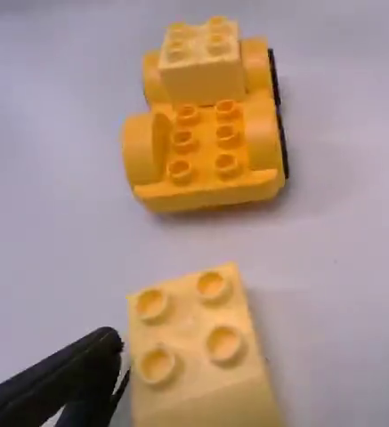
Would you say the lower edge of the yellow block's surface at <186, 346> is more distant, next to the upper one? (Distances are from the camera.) No
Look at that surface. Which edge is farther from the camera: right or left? Left
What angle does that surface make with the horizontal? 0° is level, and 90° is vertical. 2 degrees
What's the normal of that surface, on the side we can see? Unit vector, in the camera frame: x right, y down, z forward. (-0.26, -0.63, -0.73)
